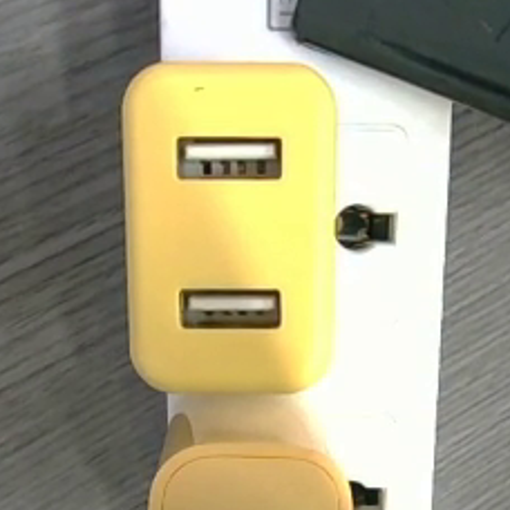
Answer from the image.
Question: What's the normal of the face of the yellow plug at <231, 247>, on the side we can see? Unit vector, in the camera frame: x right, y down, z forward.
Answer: x=0.01, y=0.08, z=-1.00

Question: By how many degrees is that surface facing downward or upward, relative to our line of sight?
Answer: 4° down.

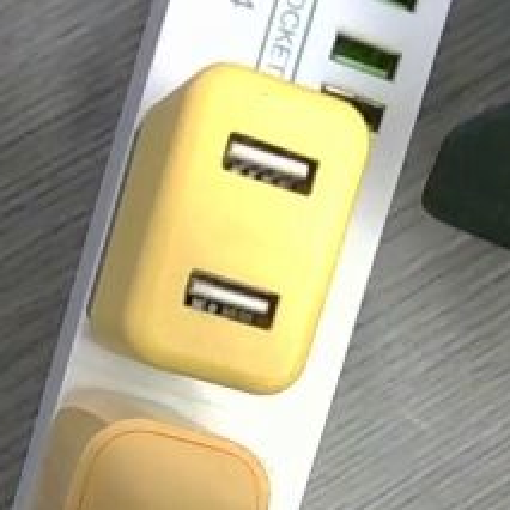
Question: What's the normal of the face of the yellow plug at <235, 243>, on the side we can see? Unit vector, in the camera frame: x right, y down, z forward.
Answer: x=0.27, y=-0.03, z=-0.96

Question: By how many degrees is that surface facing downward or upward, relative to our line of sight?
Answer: 2° up.

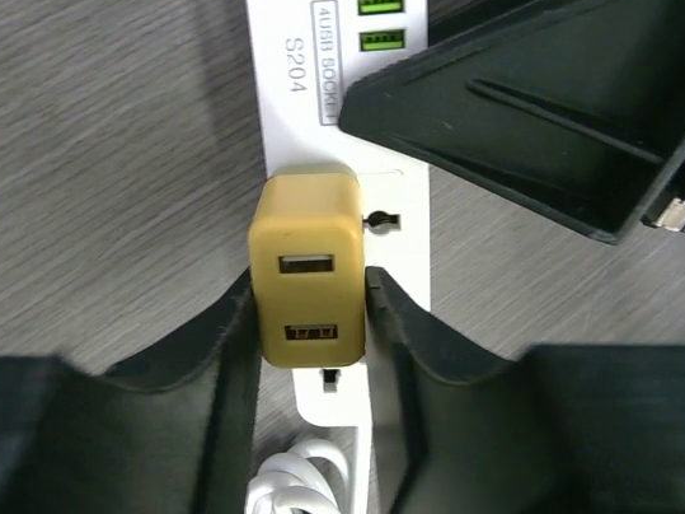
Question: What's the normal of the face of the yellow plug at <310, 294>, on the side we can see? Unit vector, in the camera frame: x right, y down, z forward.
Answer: x=0.05, y=0.48, z=-0.88

